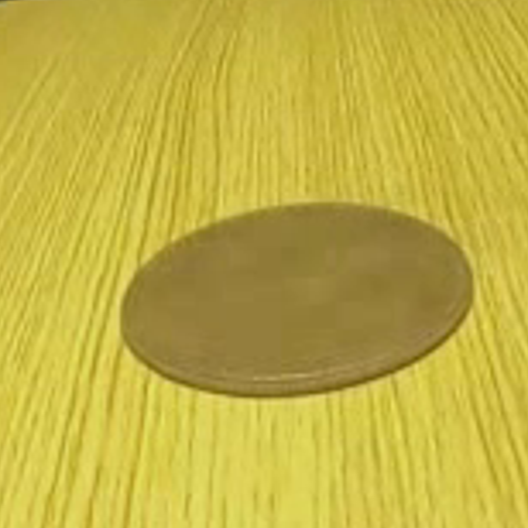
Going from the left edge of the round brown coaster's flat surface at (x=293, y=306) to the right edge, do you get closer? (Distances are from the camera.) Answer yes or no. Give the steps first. Normal (right, down, forward): x=-0.12, y=-0.85, z=-0.51
Result: yes
